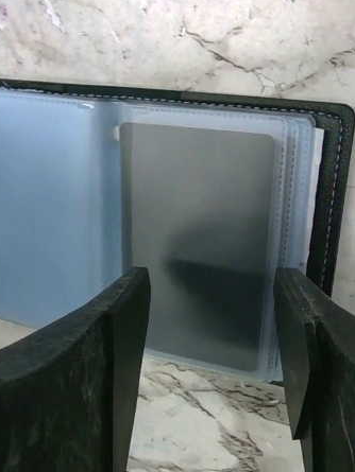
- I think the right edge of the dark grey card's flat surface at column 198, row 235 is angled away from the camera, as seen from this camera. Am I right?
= no
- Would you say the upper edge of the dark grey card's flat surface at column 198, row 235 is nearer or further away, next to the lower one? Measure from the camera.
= nearer
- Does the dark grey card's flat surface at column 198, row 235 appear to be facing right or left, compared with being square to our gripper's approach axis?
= left
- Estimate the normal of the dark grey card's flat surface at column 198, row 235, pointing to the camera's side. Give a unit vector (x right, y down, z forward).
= [-0.36, 0.30, -0.88]
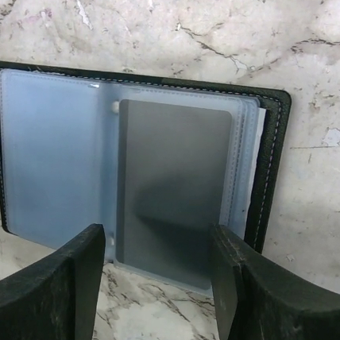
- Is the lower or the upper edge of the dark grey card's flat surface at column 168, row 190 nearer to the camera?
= upper
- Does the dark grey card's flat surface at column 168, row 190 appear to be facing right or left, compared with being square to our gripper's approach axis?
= left
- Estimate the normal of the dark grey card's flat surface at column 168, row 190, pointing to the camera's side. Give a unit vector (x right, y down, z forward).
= [-0.37, 0.22, -0.90]
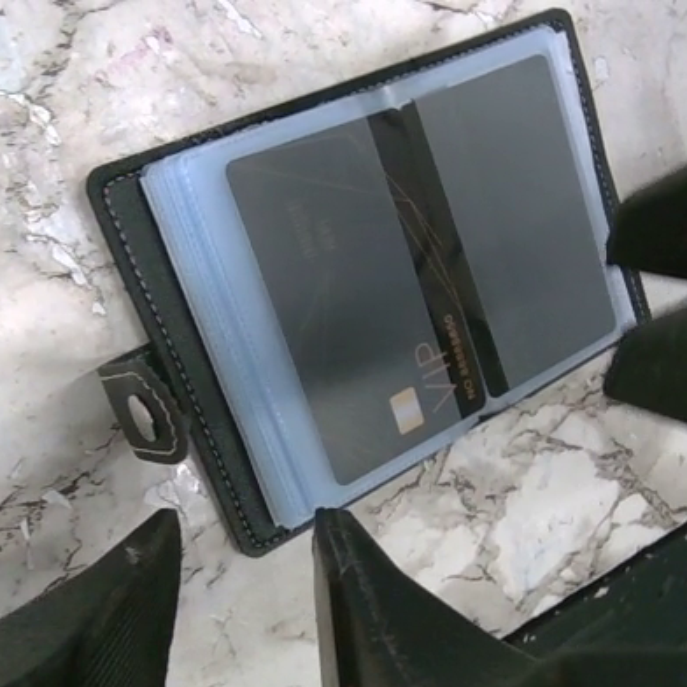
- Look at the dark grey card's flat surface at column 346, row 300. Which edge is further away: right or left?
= right
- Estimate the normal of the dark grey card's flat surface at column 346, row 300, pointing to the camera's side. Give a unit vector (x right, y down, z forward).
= [0.50, -0.01, -0.87]
